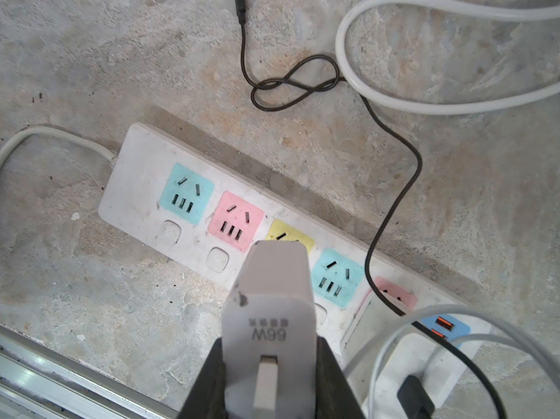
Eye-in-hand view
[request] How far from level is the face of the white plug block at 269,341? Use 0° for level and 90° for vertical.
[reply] 0°
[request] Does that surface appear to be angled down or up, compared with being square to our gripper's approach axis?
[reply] up
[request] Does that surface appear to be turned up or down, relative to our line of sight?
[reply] down
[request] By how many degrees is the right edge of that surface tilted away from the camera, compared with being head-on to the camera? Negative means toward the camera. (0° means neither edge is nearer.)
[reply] -7
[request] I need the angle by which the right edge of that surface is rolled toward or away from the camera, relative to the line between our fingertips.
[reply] 6° toward the camera
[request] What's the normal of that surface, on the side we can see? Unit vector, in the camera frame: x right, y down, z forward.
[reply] (-0.06, 0.13, -0.99)
